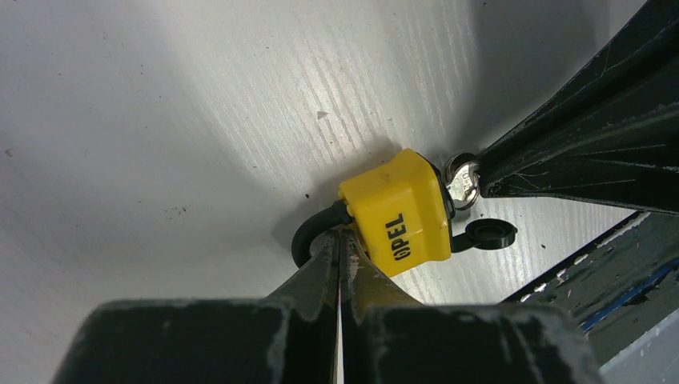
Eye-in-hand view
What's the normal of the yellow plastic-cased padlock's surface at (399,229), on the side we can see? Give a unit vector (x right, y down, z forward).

[0.18, 0.40, -0.90]

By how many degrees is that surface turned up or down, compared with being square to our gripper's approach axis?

26° up

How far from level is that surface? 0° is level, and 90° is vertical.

10°

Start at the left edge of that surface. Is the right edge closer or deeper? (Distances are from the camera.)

deeper

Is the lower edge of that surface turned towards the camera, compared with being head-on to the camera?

no

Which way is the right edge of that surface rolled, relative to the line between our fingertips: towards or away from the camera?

away

